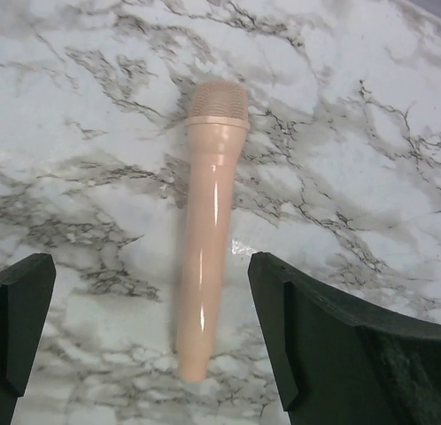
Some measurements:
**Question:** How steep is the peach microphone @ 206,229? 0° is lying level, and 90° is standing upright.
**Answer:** 5 degrees

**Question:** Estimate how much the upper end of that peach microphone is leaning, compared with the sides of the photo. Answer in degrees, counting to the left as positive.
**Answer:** -5

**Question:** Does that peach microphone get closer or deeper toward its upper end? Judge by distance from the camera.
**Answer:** closer

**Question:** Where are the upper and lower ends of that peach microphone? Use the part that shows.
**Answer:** 218,80 and 193,381

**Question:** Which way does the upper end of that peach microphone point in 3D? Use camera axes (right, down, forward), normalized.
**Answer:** [0.09, -0.99, -0.10]

